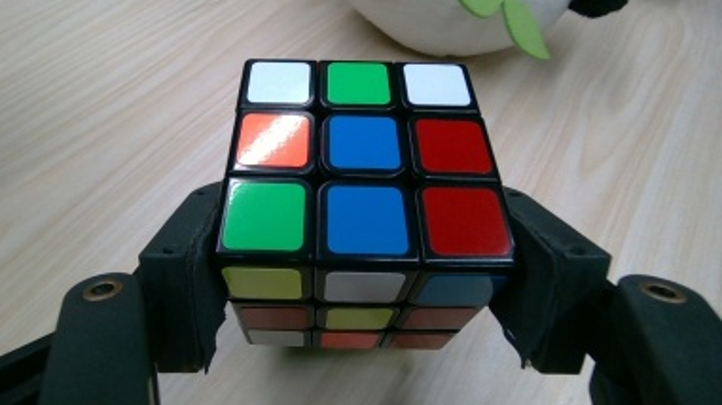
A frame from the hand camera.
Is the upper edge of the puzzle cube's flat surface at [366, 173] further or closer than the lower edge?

Further

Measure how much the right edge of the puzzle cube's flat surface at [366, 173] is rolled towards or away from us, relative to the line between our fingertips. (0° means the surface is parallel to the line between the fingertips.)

0°

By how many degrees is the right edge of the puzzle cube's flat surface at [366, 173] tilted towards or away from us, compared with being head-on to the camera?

Away by 7°

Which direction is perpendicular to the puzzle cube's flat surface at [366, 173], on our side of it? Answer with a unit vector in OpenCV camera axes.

(0.09, -0.48, -0.87)

